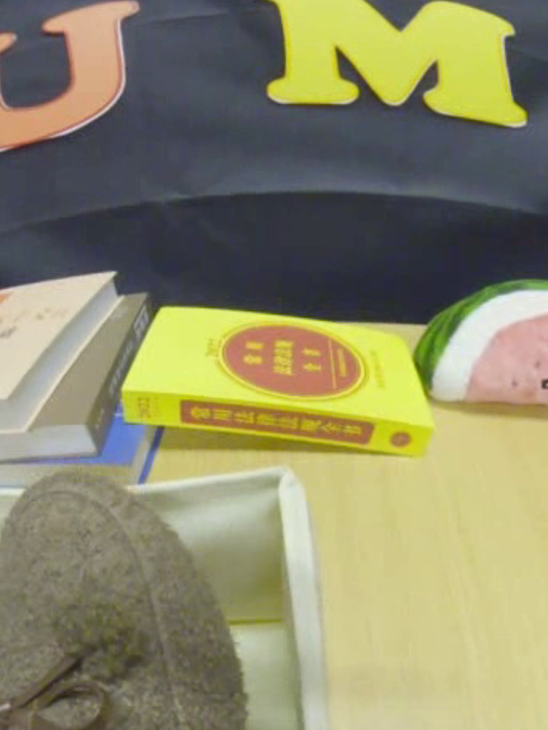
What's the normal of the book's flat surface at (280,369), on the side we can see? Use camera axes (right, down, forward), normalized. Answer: x=0.15, y=-0.83, z=-0.54
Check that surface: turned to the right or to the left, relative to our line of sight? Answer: To the right
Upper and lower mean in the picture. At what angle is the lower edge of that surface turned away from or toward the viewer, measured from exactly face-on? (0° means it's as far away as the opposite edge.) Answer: Toward the viewer by 57 degrees
